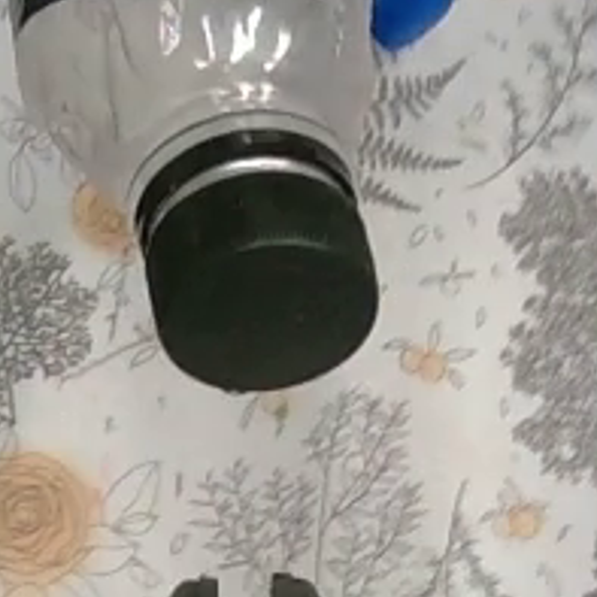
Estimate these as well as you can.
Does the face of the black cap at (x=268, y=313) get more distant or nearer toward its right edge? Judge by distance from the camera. more distant
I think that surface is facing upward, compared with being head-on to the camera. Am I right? no
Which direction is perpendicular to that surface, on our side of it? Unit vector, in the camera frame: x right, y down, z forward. x=0.22, y=0.69, z=-0.69
